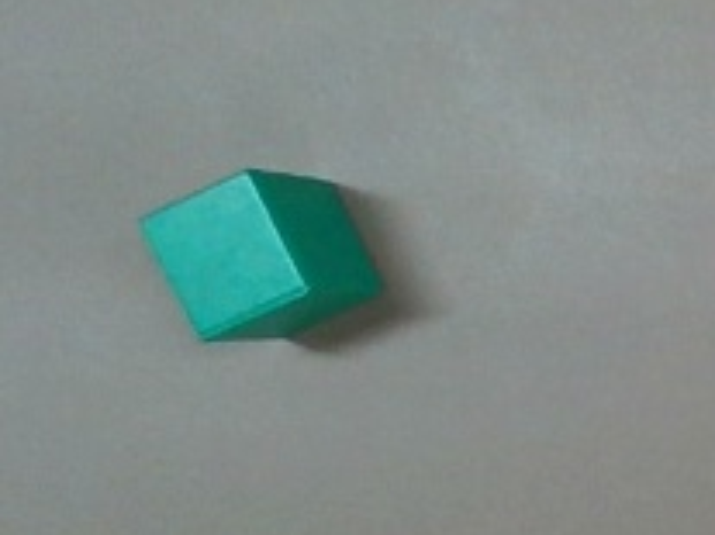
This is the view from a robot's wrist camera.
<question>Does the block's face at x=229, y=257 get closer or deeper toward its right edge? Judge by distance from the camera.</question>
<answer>Closer</answer>
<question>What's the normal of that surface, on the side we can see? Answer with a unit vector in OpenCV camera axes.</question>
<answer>[-0.54, 0.00, -0.84]</answer>
